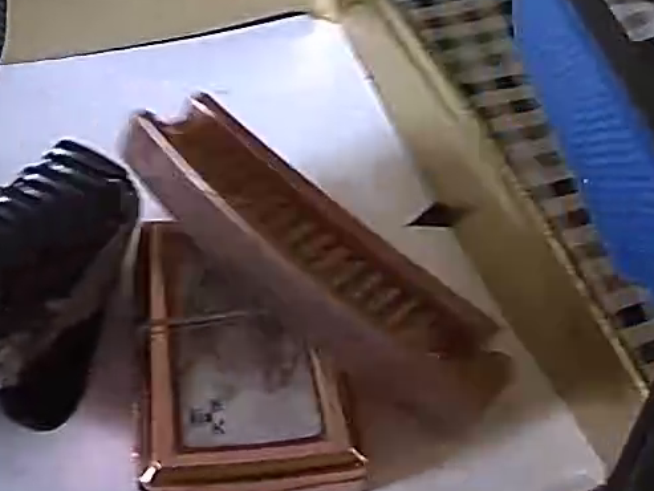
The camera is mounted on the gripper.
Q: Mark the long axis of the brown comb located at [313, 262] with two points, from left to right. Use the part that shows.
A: [143, 109] and [493, 397]
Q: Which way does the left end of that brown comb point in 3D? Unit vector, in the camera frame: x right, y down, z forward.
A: [-0.73, -0.64, 0.23]
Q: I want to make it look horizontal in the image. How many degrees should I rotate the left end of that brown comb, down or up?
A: turn it down by 39°
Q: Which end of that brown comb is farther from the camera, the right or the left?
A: left
